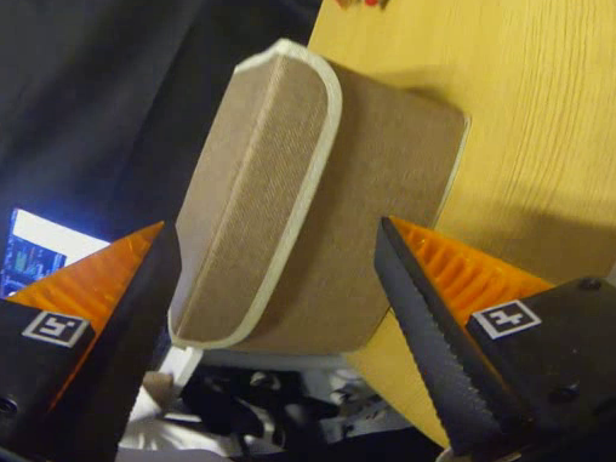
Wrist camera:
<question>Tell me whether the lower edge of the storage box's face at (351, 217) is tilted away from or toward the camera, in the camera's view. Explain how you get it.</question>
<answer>Normal (right, down, forward): x=0.40, y=0.38, z=-0.83
Result: Away.</answer>
